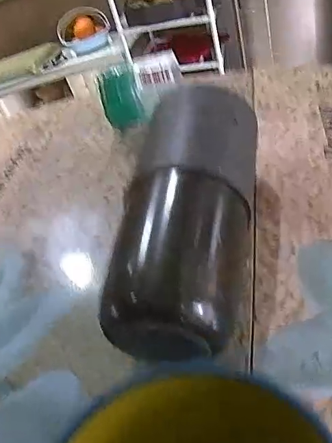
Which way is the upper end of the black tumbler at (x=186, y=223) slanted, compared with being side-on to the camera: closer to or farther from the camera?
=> Farther.
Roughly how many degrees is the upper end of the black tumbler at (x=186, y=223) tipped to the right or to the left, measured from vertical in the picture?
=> Right by 10 degrees.
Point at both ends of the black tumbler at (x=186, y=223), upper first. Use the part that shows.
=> (x=211, y=86) and (x=164, y=363)
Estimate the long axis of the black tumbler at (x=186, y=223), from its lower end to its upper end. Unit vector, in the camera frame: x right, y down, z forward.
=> x=0.16, y=-0.82, z=0.55
